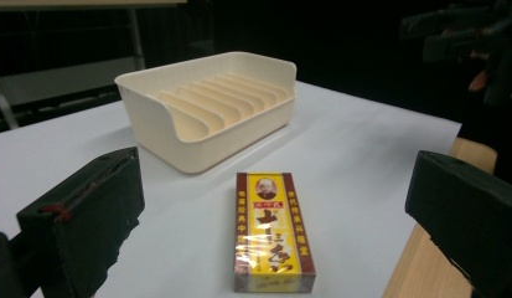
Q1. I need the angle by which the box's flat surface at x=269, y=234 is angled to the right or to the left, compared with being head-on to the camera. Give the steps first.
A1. Normal (right, down, forward): [0.04, -0.85, -0.52]
Result: to the right by 6 degrees

